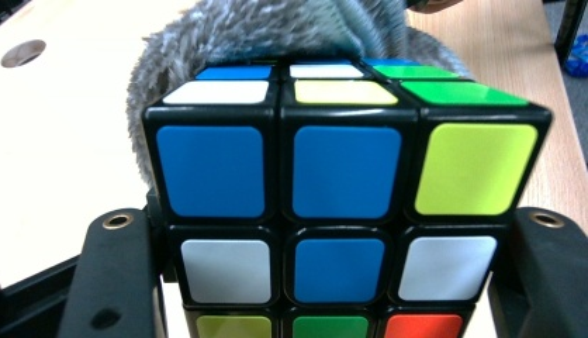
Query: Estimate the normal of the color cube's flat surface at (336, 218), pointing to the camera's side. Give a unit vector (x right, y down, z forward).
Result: x=-0.04, y=0.46, z=-0.89
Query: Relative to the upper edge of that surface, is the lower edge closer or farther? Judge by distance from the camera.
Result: farther
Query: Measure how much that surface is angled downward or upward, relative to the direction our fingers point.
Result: 10° downward
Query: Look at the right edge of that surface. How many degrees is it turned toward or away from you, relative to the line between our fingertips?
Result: 3° toward me
